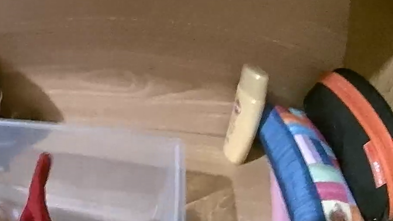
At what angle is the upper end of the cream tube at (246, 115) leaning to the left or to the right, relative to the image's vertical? to the right by 16°
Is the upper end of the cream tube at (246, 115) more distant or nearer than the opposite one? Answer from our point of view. nearer
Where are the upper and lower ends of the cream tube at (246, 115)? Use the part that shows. (258, 67) and (230, 162)
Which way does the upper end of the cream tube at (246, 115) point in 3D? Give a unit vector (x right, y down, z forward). x=0.19, y=-0.85, z=-0.49
